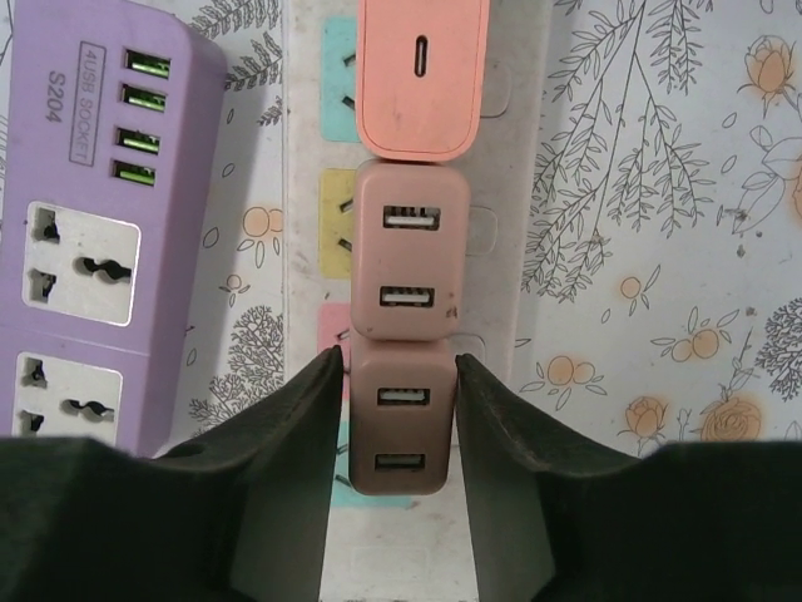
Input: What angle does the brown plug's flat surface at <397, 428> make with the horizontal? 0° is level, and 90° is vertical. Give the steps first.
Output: Normal (right, down, forward): x=0.08, y=0.27, z=-0.96
Up: x=0.04, y=0.25, z=-0.97
Result: 2°
